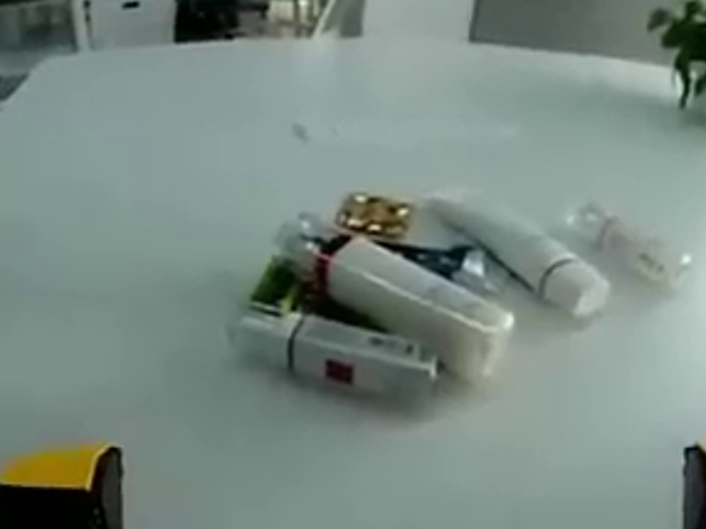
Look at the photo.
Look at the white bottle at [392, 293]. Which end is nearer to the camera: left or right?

right

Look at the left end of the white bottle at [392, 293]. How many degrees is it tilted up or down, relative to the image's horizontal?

up by 28 degrees

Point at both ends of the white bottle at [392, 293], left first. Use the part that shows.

[281, 231] and [504, 351]

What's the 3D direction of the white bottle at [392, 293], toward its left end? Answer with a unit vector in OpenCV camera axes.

(-0.78, -0.42, 0.45)

